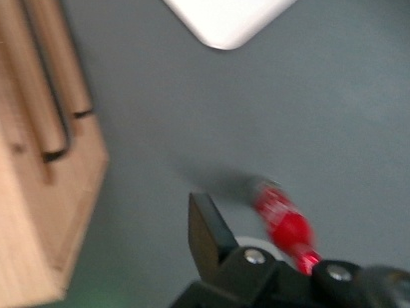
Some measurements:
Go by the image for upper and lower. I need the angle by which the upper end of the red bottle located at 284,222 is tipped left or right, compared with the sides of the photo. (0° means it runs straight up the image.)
left by 31 degrees
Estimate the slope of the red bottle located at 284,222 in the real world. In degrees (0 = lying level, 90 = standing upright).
81 degrees
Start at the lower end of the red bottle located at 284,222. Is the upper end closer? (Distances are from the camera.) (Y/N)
N
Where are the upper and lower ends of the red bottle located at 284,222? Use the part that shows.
257,178 and 314,272
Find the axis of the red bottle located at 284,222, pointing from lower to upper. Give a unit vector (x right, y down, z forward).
[-0.17, -0.46, 0.87]
